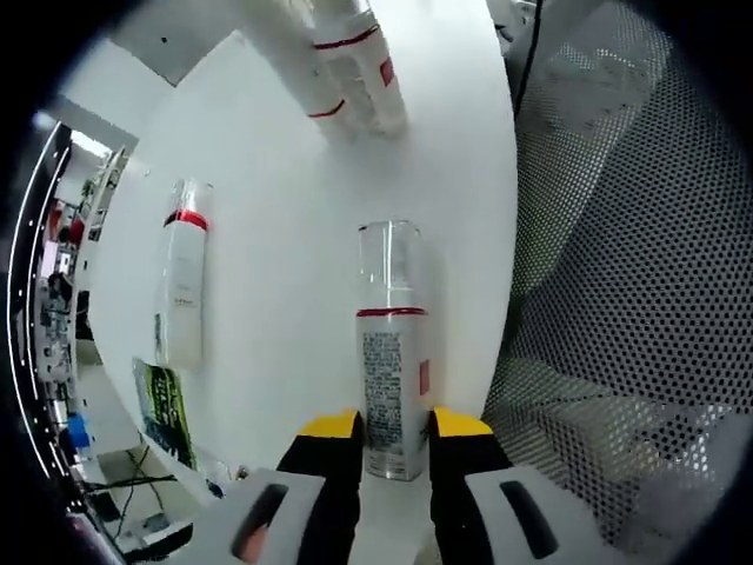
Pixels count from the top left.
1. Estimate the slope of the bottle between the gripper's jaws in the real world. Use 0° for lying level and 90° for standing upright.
2°
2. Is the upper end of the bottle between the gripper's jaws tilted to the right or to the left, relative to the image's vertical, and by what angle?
2° left
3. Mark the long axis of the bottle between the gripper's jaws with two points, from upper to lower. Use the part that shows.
[387, 221] and [397, 480]
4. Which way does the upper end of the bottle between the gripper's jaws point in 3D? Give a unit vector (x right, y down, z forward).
(-0.03, -0.99, 0.15)
